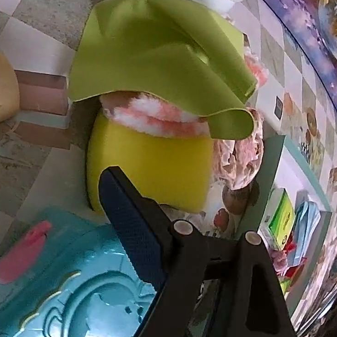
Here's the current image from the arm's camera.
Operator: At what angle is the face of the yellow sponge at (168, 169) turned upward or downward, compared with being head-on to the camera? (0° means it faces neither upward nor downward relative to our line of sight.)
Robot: Downward by 10°
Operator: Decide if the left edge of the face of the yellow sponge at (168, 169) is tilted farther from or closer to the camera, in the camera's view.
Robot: Closer to the camera
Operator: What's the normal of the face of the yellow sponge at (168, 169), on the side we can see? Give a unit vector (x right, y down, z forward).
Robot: (0.62, 0.13, -0.77)
